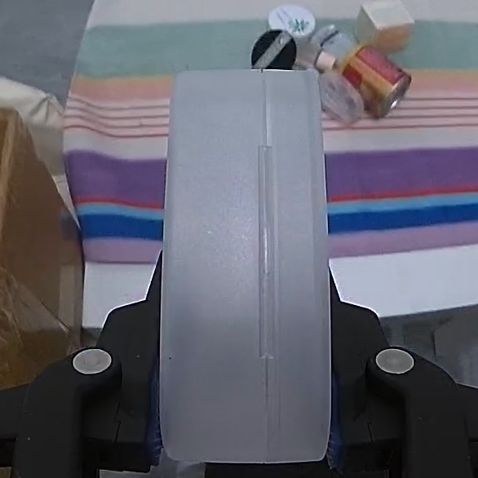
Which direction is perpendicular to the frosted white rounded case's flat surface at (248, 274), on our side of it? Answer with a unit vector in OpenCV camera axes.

[-0.01, -0.18, -0.98]

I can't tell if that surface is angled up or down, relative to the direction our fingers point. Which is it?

up

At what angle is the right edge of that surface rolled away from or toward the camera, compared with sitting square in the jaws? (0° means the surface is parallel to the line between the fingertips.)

toward by 2 deg

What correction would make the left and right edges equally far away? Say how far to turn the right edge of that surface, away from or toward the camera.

0 deg

